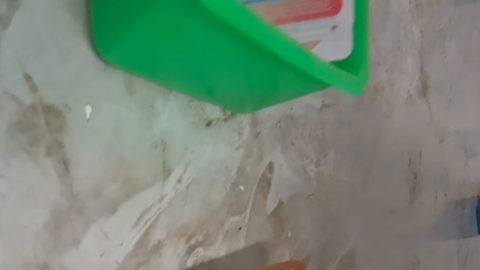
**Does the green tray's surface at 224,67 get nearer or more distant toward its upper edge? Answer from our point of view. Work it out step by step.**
Normal (right, down, forward): (-0.08, 0.98, -0.20)
Result: Nearer

